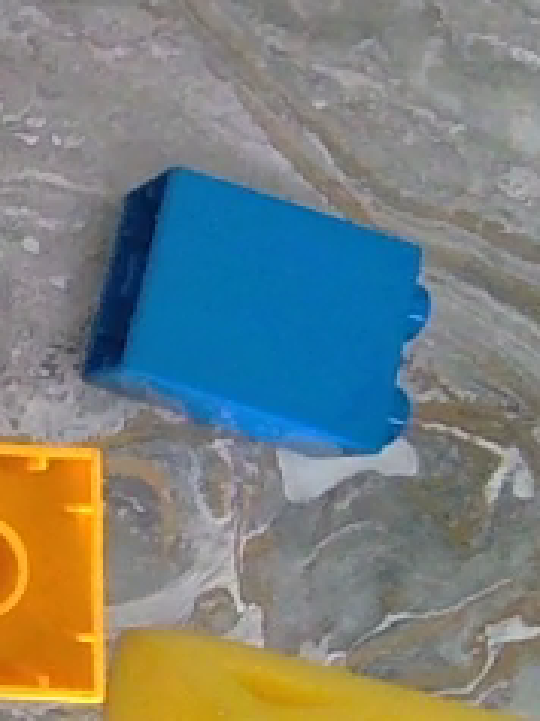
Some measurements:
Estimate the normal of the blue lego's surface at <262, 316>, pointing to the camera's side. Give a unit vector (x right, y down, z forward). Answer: (0.49, -0.11, -0.87)
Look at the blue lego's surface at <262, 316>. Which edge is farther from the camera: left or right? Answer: Right
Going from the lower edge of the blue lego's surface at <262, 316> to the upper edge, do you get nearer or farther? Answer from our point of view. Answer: Farther
